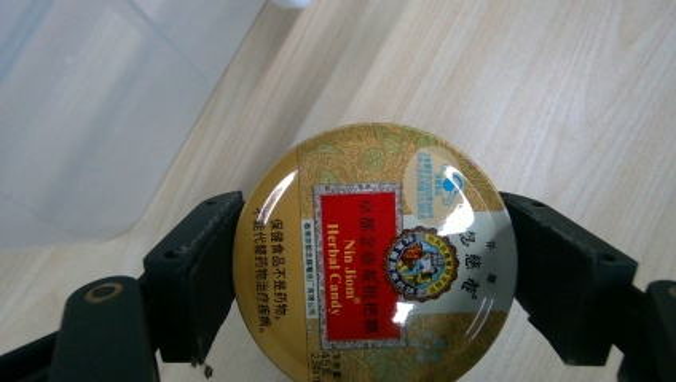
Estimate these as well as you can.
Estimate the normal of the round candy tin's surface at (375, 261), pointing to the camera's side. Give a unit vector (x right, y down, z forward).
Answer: x=-0.03, y=-0.01, z=-1.00
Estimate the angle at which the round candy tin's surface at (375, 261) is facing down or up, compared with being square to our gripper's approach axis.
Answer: 18° up.
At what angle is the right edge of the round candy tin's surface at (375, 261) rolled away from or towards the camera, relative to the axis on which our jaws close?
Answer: 2° towards.
